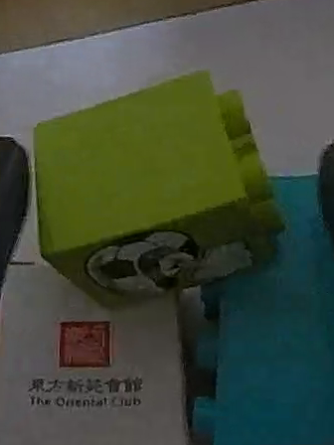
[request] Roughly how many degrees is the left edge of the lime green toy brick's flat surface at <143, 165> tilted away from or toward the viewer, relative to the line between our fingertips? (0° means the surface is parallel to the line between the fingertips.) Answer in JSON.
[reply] {"direction": "away", "degrees": 15}
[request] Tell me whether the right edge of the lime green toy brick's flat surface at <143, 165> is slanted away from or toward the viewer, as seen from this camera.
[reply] toward
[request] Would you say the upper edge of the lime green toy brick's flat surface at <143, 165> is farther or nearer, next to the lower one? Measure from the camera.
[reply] farther
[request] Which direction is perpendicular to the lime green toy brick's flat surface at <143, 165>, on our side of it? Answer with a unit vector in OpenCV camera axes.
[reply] (-0.25, -0.39, -0.88)
